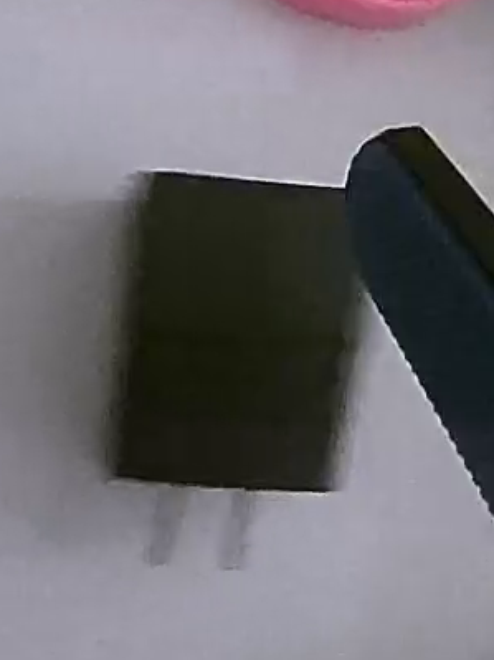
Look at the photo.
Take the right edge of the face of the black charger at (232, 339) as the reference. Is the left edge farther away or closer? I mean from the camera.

closer

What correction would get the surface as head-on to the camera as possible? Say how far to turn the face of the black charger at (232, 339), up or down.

turn it 2 deg up

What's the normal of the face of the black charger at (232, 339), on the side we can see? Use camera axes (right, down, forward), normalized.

x=0.21, y=0.03, z=-0.98

